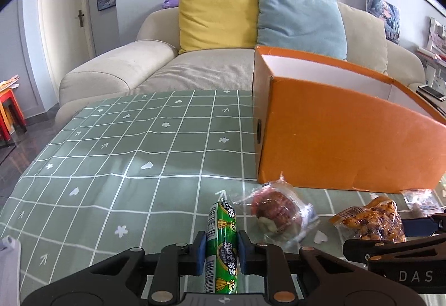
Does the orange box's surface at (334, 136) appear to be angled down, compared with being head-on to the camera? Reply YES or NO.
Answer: YES
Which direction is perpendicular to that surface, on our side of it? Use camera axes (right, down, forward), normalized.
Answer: (-0.09, 0.60, -0.80)
